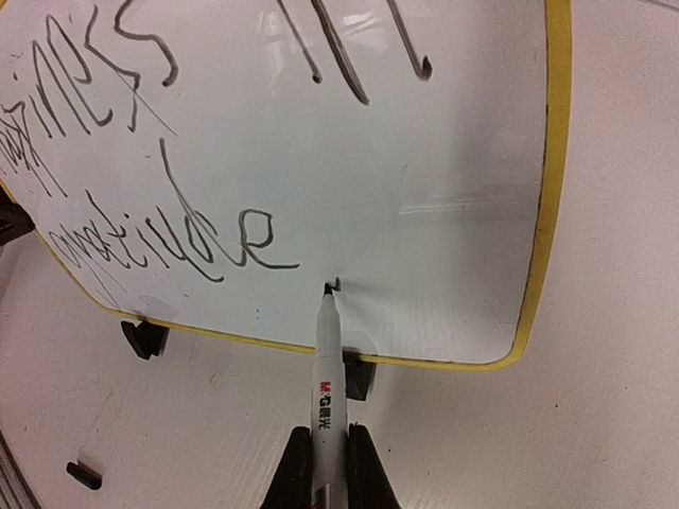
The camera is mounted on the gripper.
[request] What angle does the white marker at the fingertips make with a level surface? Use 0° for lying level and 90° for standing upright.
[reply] 28°
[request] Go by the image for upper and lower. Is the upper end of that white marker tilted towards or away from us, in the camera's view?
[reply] away from us
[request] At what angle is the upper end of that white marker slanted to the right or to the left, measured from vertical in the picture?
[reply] 1° to the left
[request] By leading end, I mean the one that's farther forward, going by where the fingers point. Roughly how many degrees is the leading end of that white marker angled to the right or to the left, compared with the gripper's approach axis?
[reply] 1° to the left
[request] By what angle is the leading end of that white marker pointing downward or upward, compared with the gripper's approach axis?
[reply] 10° upward
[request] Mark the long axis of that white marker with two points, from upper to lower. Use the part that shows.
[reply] (327, 284) and (330, 508)
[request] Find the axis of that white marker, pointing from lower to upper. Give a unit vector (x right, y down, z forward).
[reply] [-0.03, -0.59, 0.80]
